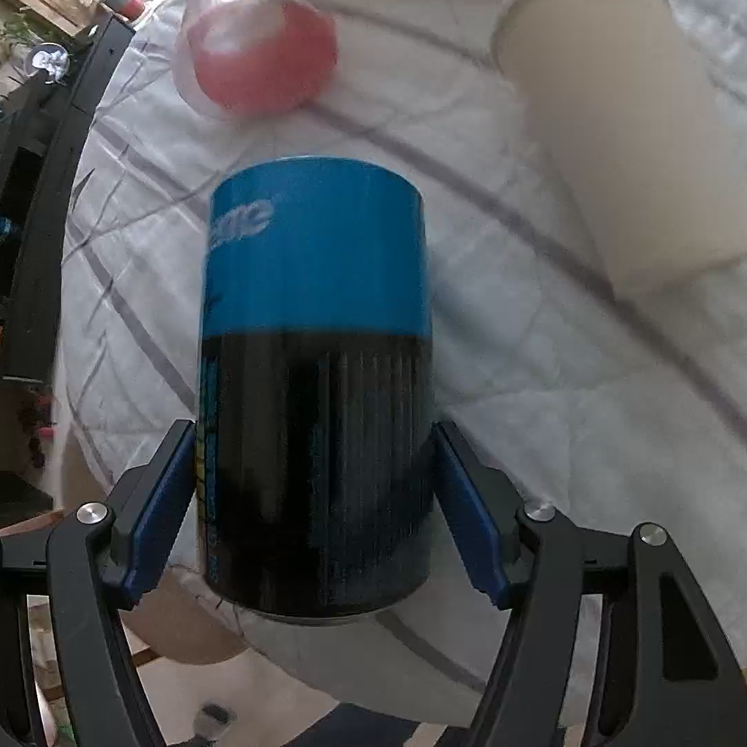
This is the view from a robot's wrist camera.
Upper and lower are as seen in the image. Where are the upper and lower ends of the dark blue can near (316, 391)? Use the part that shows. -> (319, 157) and (313, 621)
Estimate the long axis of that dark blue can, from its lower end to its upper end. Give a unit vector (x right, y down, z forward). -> [0.00, -1.00, 0.04]
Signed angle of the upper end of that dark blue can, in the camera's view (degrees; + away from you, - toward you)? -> 0
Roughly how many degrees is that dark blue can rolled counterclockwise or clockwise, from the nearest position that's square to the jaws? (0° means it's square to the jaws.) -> clockwise by 1°
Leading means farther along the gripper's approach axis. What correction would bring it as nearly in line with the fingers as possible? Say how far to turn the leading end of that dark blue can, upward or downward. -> turn it downward by 66°
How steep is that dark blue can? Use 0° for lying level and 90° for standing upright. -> 1°
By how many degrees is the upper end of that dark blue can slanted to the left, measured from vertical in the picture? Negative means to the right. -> -1
